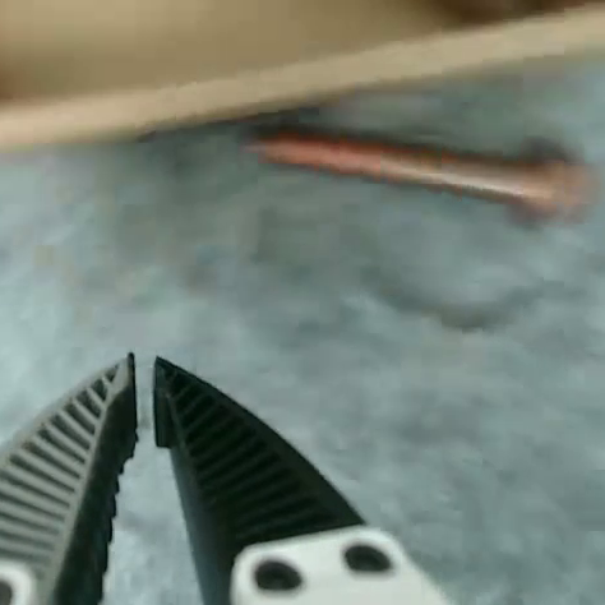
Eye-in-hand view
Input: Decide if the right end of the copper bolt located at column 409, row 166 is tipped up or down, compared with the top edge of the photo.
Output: down
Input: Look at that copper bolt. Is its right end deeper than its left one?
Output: yes
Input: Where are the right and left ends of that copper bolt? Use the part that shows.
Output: column 592, row 197 and column 253, row 141
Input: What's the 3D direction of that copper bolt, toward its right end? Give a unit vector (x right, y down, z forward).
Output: x=0.97, y=0.15, z=0.21
